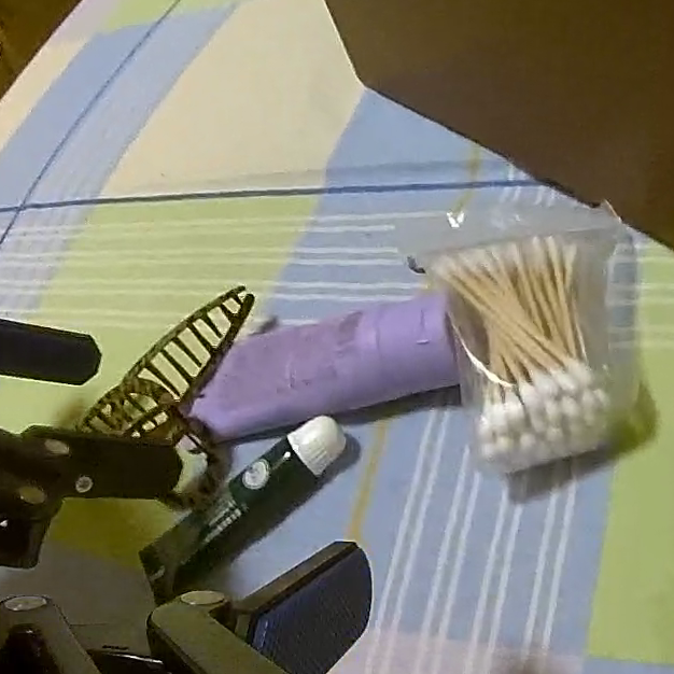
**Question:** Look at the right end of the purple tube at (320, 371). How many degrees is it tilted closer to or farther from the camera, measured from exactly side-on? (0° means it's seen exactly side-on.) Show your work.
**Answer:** Ends: right (453, 333); left (189, 409)
Axis, left to right (right, down, forward): (0.80, -0.24, -0.55)
Result: 36 deg closer to the camera

